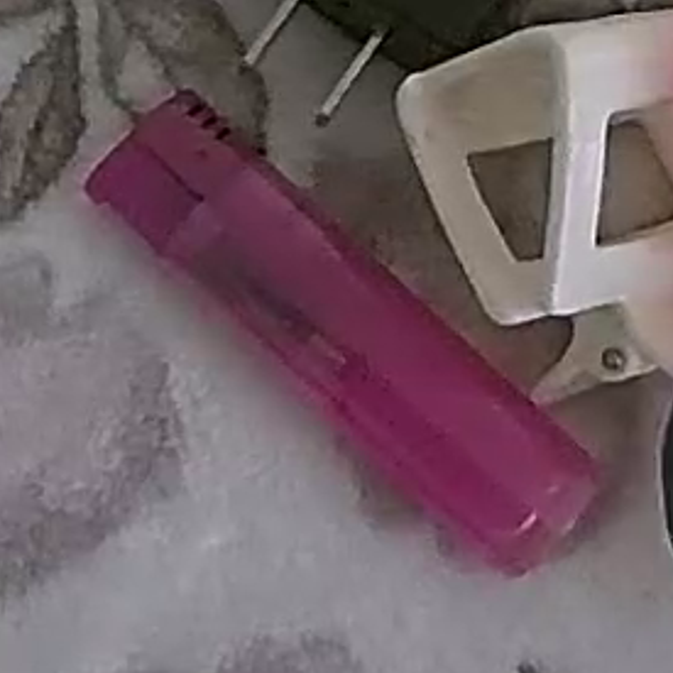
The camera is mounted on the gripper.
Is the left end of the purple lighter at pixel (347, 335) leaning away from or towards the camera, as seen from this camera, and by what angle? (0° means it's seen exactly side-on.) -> towards the camera by 1°
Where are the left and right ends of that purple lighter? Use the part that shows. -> (133, 123) and (561, 544)
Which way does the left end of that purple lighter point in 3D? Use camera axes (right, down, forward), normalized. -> (-0.71, -0.70, -0.02)
